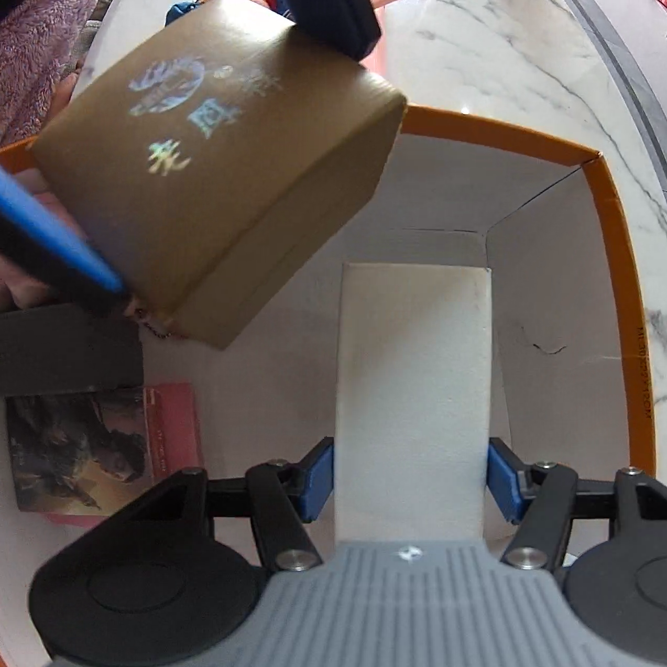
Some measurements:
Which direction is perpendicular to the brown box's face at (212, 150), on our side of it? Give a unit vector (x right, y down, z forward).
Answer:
(0.16, 0.02, -0.99)
